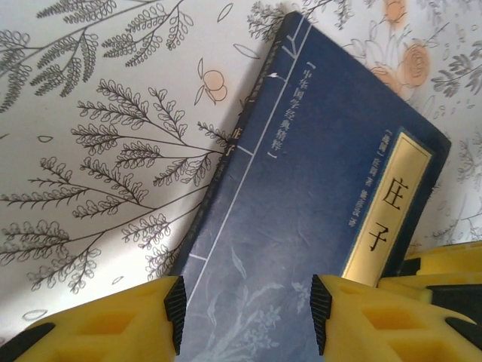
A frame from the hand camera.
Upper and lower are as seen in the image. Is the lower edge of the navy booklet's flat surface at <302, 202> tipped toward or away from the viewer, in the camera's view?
Away.
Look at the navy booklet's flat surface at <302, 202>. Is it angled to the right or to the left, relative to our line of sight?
Right.
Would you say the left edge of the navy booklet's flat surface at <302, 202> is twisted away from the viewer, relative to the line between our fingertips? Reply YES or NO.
NO
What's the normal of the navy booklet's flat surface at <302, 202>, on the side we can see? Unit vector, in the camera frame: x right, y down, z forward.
(0.42, 0.09, -0.90)
